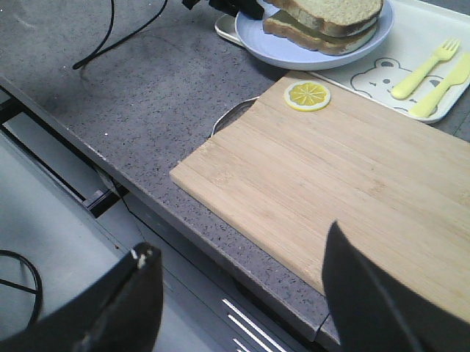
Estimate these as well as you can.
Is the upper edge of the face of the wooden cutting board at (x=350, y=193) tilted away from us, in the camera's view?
yes
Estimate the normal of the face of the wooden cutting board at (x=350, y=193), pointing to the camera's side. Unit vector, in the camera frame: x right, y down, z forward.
(-0.07, -0.61, -0.79)
